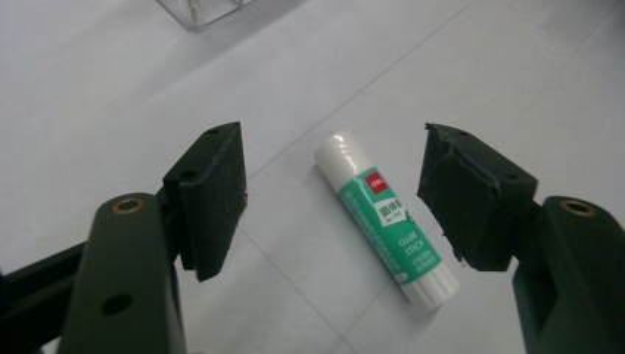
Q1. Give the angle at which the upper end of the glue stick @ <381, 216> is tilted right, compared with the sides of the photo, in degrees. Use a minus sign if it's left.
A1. -35

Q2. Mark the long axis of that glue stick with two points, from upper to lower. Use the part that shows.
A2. <327, 139> and <442, 303>

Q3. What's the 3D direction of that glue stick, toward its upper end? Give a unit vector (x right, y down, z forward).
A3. [-0.53, -0.80, 0.27]

